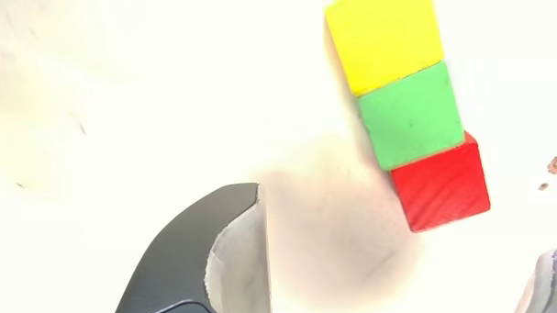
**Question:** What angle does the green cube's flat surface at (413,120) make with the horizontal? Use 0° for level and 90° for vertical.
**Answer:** 4°

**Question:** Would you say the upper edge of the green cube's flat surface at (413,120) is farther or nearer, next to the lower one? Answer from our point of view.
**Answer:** nearer

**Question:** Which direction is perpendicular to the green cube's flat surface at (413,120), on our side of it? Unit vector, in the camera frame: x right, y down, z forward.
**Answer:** [-0.16, 0.36, -0.92]

